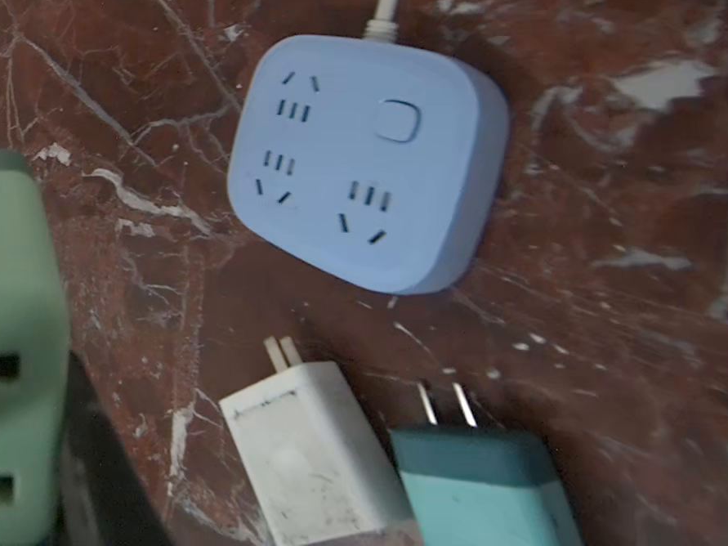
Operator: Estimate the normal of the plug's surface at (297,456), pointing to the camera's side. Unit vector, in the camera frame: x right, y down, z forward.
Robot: x=-0.47, y=0.01, z=-0.88
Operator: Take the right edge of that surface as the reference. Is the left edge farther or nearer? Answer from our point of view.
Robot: farther
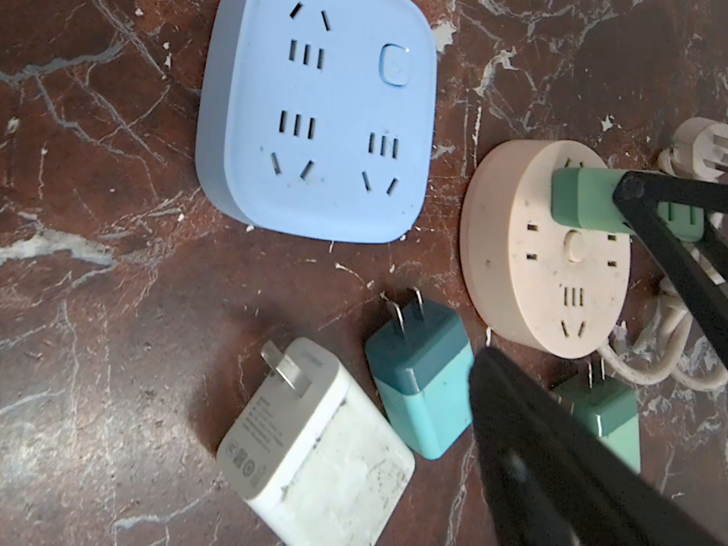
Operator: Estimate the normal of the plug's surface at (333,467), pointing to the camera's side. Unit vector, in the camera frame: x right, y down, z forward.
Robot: x=0.65, y=0.20, z=-0.73
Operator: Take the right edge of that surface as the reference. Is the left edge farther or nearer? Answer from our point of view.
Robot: nearer
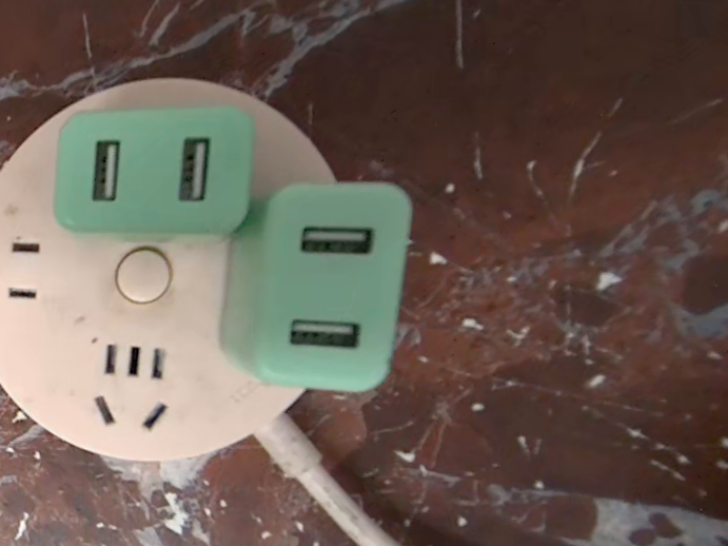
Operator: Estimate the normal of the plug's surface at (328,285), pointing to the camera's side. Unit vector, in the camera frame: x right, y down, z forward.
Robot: x=0.29, y=0.03, z=-0.96
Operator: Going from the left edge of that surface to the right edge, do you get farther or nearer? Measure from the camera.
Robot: farther
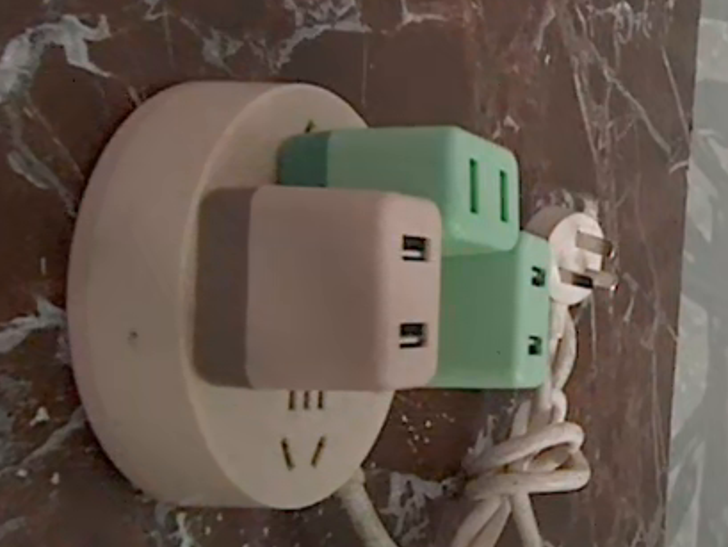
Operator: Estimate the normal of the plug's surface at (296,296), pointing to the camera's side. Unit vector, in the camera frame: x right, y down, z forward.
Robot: x=-0.51, y=-0.01, z=-0.86
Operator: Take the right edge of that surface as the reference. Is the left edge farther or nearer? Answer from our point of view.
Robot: farther
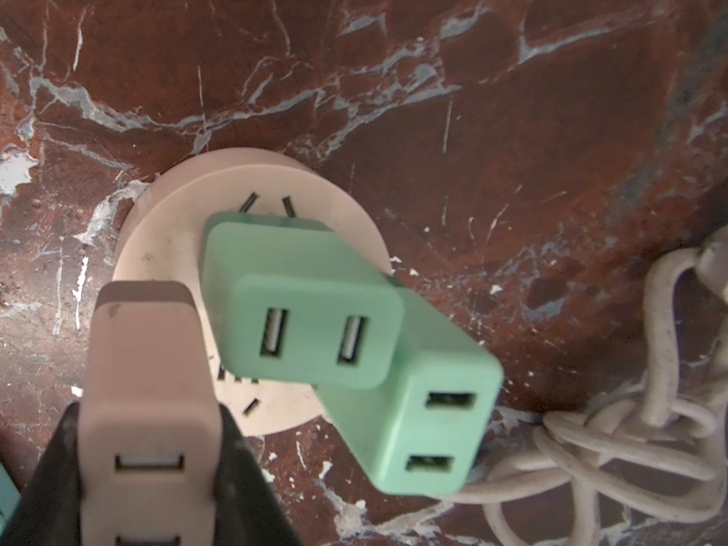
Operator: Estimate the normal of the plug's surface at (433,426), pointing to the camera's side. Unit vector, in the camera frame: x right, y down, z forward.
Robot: x=0.45, y=0.43, z=-0.78
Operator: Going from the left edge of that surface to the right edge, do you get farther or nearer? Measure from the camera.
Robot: farther
